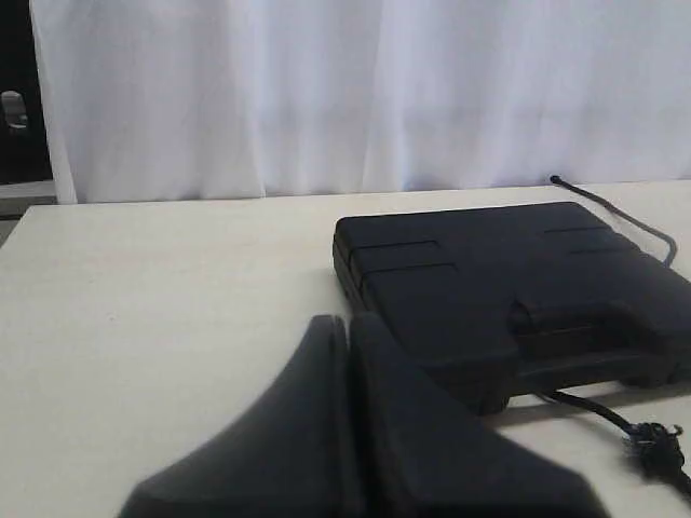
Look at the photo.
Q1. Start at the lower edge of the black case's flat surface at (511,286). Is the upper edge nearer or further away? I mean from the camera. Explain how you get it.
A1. Normal (right, down, forward): x=0.06, y=-0.83, z=-0.55
Result: Further away.

